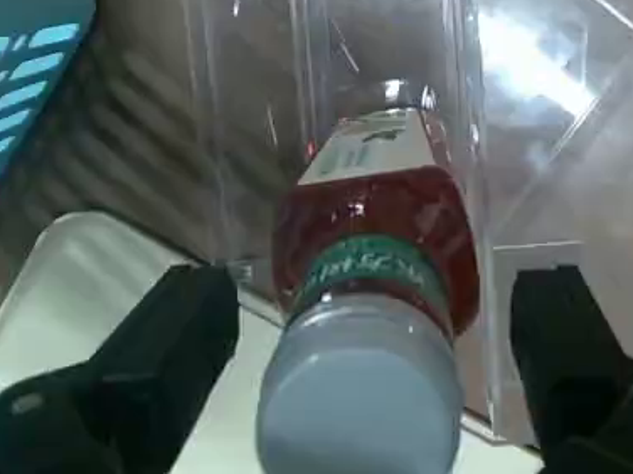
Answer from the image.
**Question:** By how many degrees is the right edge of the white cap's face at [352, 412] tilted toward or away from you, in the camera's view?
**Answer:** toward by 6°

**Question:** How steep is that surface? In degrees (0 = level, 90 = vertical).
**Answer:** 4°

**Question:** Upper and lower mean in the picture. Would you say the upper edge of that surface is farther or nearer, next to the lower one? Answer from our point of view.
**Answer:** nearer

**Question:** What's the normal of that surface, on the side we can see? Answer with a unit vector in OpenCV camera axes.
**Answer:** x=-0.15, y=0.26, z=-0.95

